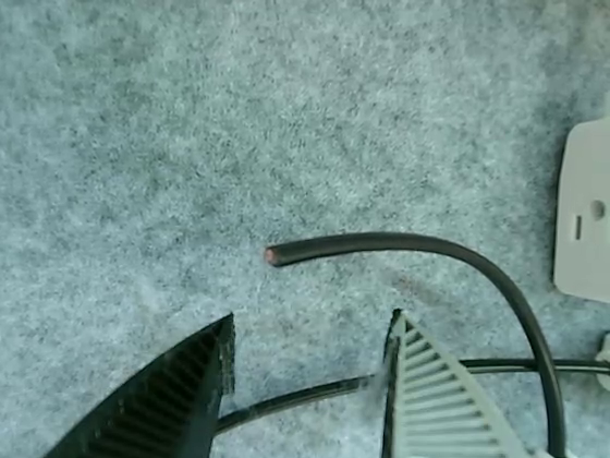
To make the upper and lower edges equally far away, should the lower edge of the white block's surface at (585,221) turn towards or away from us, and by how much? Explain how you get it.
Normal (right, down, forward): x=-0.96, y=0.03, z=-0.26
Result: turn it 1° towards us
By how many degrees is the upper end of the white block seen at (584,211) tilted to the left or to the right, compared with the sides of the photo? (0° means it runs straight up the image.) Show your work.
Ends: upper (584,120); lower (583,300)
Result: 0°
